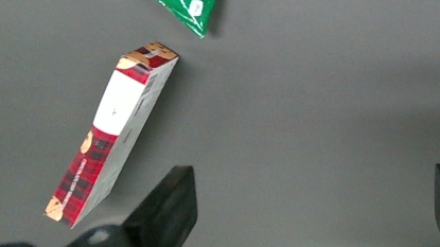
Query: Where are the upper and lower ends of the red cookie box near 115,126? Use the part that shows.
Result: 157,42 and 65,226
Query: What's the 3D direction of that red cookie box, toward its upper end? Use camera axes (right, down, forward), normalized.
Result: [0.41, -0.82, -0.39]
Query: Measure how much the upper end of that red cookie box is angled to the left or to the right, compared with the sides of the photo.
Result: 27° right
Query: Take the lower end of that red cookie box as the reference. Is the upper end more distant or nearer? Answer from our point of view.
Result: nearer
